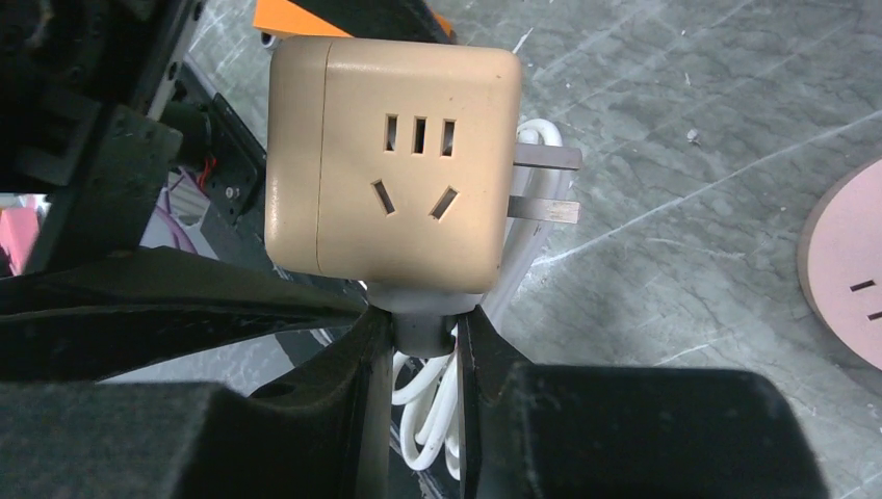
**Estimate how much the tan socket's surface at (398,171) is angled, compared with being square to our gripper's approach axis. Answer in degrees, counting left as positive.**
8

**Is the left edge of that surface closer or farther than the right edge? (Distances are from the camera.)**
farther

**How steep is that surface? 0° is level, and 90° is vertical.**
26°

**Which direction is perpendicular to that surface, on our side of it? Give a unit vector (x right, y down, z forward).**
[-0.13, 0.17, -0.98]

